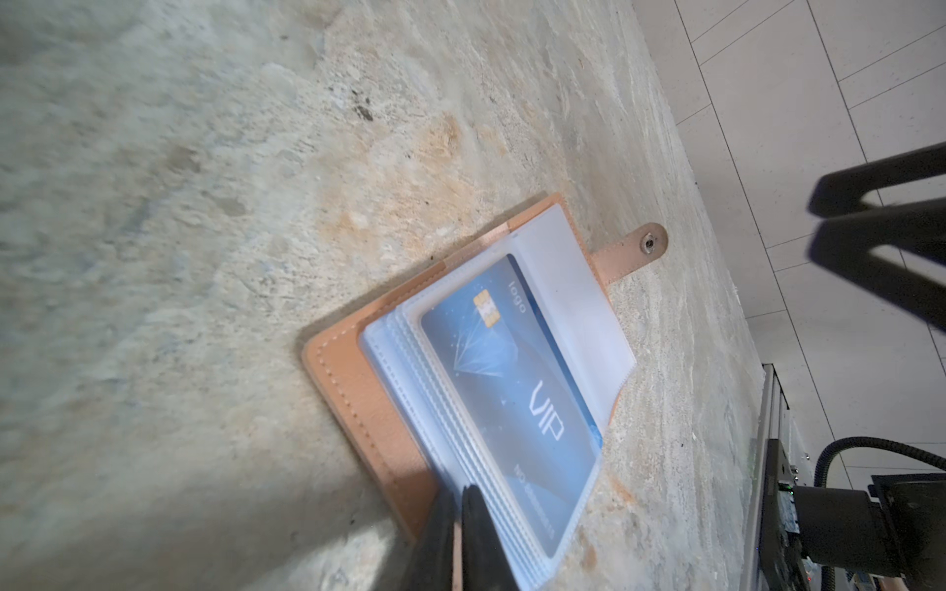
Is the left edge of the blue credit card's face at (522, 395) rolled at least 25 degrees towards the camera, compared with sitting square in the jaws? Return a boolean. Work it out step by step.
Normal (right, down, forward): [0.65, -0.27, -0.71]
Line between the fingertips: [1.00, 0.00, 0.06]
Result: True
